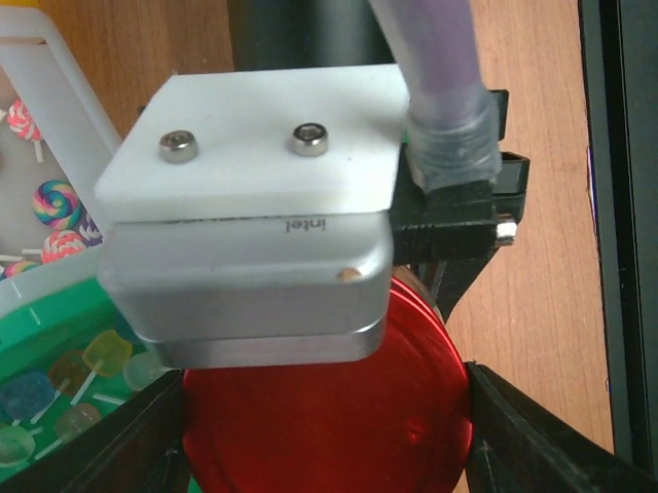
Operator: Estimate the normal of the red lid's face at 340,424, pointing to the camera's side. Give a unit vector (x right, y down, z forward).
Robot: [-0.02, 0.11, -0.99]
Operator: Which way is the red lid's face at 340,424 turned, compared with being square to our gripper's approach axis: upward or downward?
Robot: up
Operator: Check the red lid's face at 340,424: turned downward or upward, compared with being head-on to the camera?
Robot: down
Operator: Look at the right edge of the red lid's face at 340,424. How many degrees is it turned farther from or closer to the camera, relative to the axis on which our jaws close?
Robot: closer by 1 degree
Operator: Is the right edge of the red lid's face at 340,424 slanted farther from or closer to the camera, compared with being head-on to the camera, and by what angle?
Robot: 0 degrees
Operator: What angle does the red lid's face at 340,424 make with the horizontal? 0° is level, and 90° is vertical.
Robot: 4 degrees
